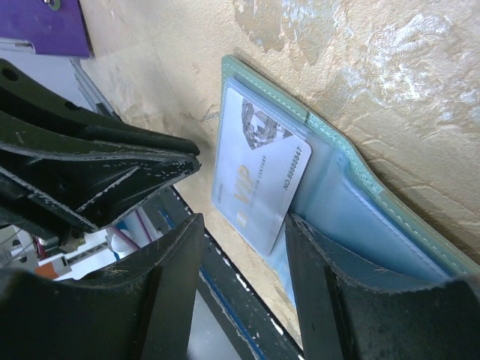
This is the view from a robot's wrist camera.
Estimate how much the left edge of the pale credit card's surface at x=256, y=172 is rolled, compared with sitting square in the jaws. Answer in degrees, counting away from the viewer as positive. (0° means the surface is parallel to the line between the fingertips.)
49
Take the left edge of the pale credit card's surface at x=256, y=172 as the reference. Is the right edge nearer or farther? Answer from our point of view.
nearer
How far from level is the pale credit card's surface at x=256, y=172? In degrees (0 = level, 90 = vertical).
6°
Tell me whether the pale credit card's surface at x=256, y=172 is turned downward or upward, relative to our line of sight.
downward
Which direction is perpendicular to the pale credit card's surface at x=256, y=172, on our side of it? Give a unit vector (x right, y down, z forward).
[-0.76, 0.38, -0.52]
